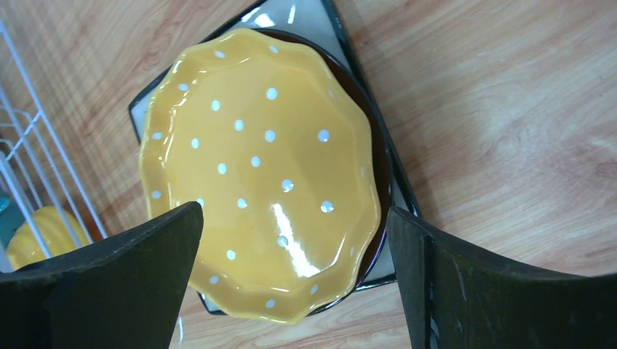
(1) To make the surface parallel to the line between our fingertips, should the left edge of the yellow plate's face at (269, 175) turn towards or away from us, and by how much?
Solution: Turn it towards us by 26°.
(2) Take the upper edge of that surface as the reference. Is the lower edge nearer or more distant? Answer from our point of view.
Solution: More distant.
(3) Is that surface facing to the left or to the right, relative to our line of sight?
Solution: To the left.
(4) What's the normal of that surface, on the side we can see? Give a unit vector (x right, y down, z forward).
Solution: (-0.44, 0.15, -0.88)
